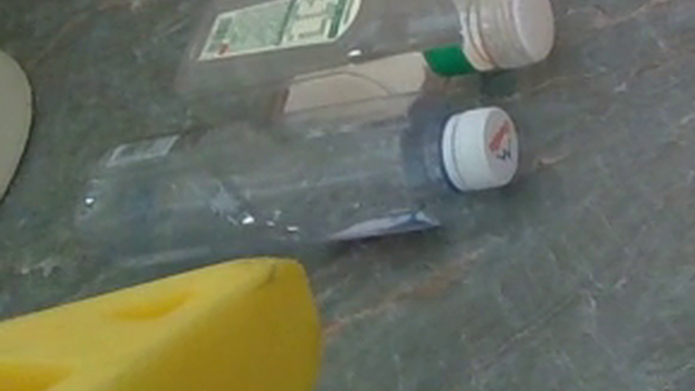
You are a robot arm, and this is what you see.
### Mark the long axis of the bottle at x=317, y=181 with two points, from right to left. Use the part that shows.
x=518, y=148 and x=75, y=222

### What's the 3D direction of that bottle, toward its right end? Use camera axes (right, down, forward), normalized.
x=0.85, y=-0.11, z=-0.52

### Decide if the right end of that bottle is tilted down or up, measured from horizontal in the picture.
up

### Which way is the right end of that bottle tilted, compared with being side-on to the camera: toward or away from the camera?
toward

